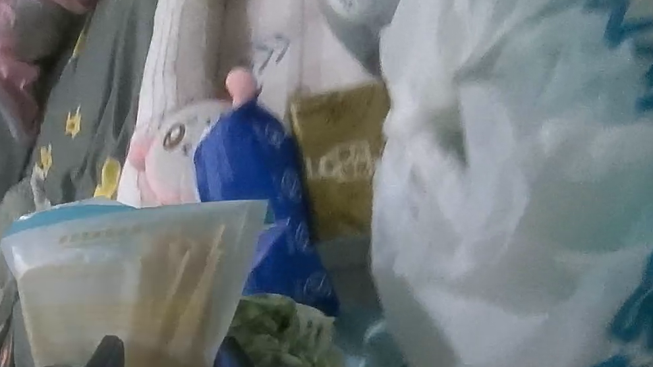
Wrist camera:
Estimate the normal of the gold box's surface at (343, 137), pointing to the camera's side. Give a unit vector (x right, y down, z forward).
[-0.35, -0.38, -0.86]
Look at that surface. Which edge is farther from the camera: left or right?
The left edge.
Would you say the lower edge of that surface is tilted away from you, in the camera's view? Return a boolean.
False
